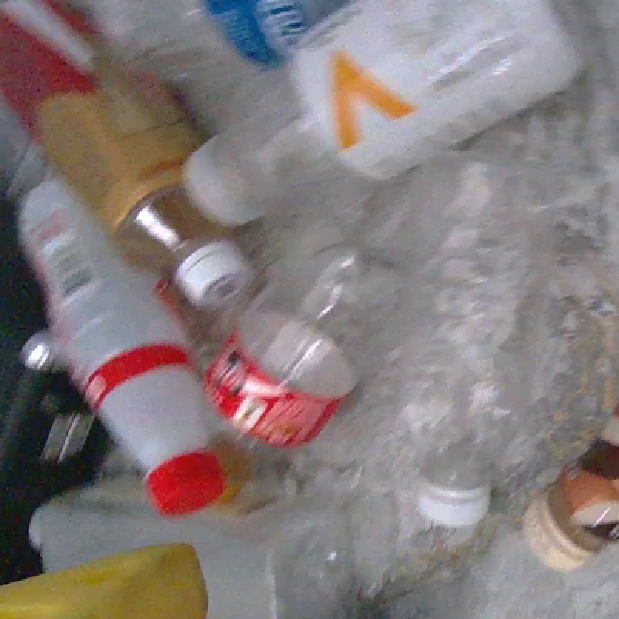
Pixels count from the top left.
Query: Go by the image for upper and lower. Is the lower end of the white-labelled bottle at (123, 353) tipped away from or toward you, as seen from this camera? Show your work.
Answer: Ends: lower (205, 505); upper (30, 182)
Axis, upper to lower (right, down, forward): (0.47, 0.74, -0.48)
Result: Toward me
